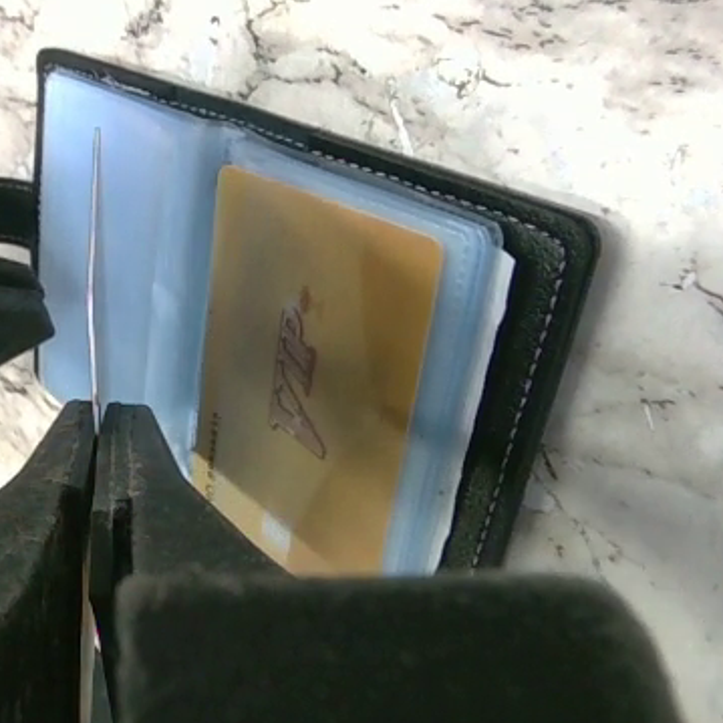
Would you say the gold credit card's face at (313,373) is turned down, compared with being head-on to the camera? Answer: yes
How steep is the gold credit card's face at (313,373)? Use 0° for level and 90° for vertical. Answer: 1 degree
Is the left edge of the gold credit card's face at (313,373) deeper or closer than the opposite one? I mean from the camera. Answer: deeper
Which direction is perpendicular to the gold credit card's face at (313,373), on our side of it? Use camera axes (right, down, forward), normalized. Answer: x=-0.65, y=0.24, z=-0.72
